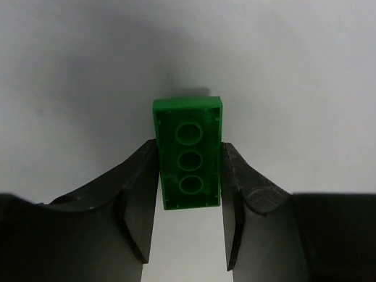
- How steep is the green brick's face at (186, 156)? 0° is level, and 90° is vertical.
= 7 degrees
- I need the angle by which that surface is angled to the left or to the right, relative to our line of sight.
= Right by 4 degrees
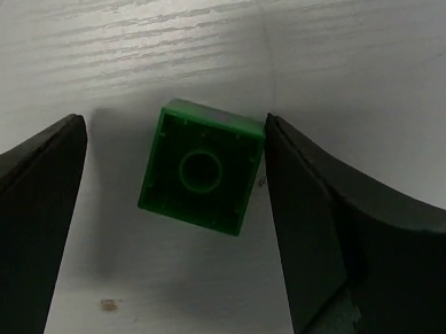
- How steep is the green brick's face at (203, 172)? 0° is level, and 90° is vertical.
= 3 degrees
